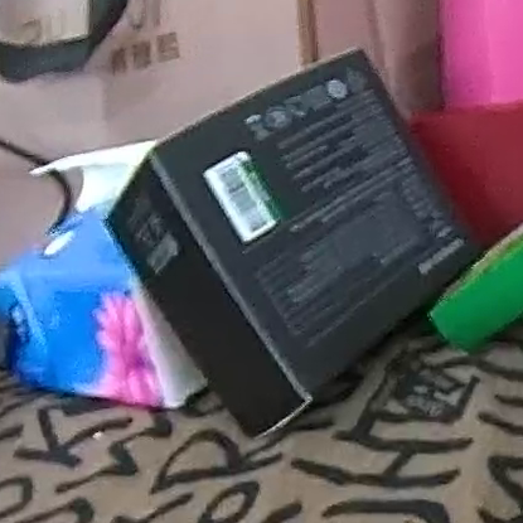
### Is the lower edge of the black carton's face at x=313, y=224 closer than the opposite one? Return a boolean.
true

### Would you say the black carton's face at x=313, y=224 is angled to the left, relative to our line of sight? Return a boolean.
false

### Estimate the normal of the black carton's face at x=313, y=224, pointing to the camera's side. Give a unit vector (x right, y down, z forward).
(0.43, -0.40, -0.81)

